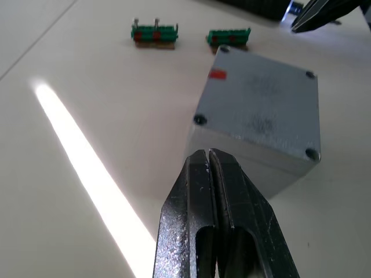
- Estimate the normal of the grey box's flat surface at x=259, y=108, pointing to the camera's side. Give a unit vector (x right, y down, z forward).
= (0.11, -0.56, -0.82)
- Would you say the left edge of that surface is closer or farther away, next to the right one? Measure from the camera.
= Closer.
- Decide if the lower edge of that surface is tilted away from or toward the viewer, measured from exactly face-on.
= Toward the viewer.
